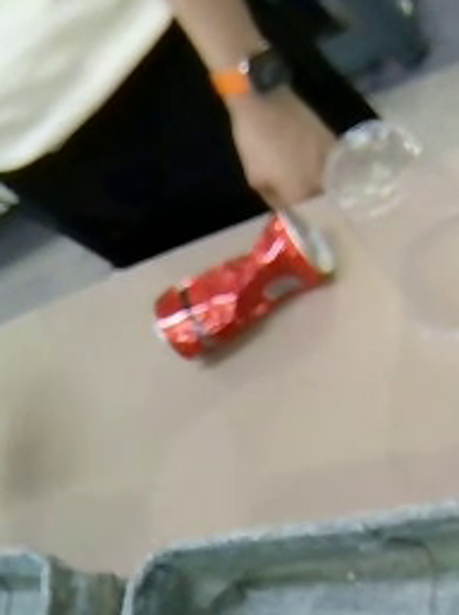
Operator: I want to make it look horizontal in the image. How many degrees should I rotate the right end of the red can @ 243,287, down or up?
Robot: Turn it 34° down.
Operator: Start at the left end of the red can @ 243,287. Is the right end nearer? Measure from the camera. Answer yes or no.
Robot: Yes.
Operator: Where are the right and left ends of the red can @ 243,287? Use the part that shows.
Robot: 323,234 and 164,340
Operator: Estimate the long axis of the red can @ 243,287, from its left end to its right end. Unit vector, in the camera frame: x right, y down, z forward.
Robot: [0.79, -0.52, -0.32]
